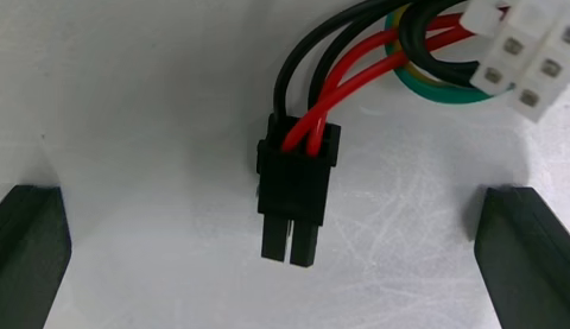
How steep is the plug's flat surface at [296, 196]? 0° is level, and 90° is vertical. 10°.
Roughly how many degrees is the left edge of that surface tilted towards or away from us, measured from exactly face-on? Away by 5°.
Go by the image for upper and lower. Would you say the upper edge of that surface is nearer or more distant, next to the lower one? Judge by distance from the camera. Nearer.
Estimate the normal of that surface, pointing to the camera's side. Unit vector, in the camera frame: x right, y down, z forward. [-0.09, 0.56, -0.83]
